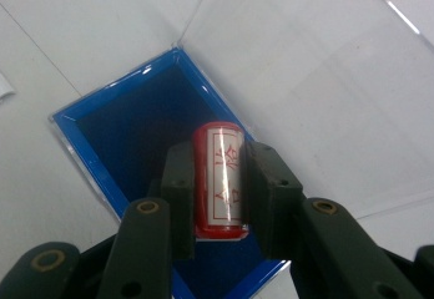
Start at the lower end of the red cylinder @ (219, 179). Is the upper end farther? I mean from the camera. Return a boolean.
true
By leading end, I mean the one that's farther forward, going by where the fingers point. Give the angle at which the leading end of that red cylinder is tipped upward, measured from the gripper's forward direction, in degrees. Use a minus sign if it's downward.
55
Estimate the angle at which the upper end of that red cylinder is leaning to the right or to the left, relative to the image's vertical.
1° left
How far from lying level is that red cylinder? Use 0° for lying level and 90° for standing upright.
2°
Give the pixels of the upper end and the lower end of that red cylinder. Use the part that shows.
(218, 122) and (219, 239)
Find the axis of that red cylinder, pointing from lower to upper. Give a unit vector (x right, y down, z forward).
[-0.01, -0.95, 0.31]
